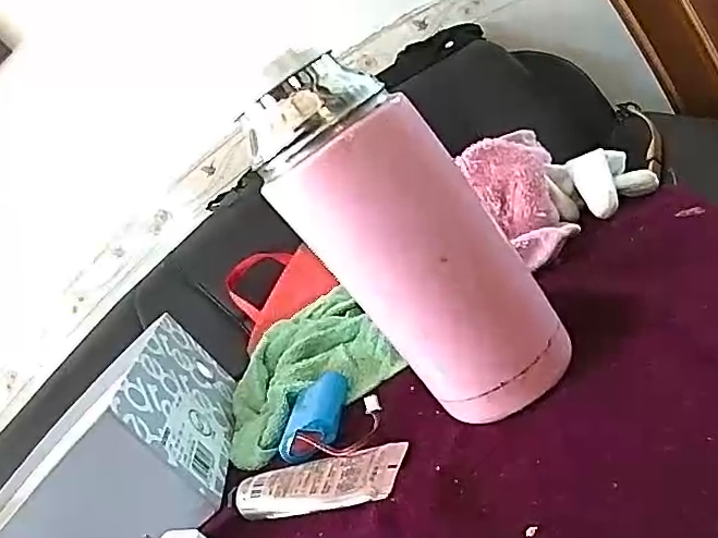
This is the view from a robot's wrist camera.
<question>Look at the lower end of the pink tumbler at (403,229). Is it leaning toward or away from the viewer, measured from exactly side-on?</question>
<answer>Away</answer>
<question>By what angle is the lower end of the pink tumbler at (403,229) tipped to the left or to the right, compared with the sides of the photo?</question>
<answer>38 degrees right</answer>
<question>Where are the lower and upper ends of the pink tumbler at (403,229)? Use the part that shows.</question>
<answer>(528,404) and (268,68)</answer>
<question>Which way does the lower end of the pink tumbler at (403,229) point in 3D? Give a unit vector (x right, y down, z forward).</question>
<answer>x=0.60, y=0.77, z=0.20</answer>
